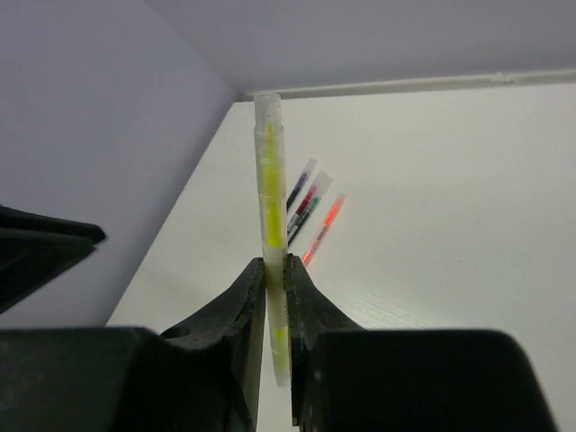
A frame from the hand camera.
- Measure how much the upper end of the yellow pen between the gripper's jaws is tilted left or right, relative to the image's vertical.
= 3° left
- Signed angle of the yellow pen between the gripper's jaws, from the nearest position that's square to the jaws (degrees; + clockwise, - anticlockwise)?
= 0
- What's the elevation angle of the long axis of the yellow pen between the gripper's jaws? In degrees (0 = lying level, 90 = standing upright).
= 49°
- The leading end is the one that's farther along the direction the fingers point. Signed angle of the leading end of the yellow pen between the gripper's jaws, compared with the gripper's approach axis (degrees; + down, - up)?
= -72
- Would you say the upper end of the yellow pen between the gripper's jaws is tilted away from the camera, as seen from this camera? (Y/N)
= N
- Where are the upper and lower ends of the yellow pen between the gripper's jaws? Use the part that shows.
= <267, 93> and <282, 386>
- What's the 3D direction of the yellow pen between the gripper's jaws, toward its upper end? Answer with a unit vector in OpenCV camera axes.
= (-0.02, -0.85, -0.52)
